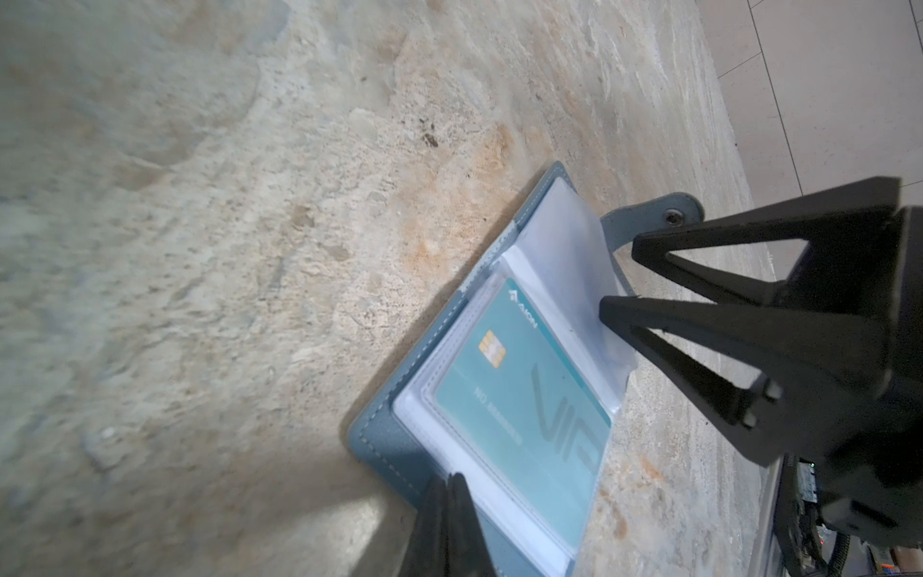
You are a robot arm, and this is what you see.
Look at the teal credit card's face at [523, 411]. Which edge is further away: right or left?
Right.
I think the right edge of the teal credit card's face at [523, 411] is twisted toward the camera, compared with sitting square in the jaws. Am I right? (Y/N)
N
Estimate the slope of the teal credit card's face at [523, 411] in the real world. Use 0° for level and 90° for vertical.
1 degree.
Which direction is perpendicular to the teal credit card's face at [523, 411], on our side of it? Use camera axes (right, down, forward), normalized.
[0.61, -0.19, -0.77]
